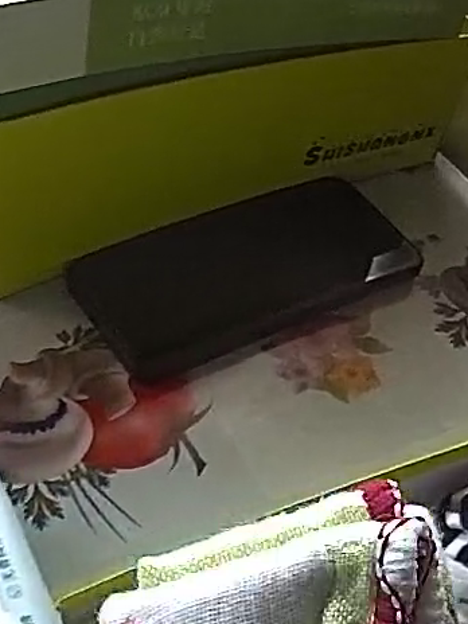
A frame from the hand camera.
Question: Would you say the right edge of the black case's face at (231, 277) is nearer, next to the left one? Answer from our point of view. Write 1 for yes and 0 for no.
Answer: 0

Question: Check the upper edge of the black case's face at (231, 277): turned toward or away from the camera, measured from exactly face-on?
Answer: Away from the camera

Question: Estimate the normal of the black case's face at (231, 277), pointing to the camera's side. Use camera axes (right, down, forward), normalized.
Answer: (0.15, -0.65, -0.74)

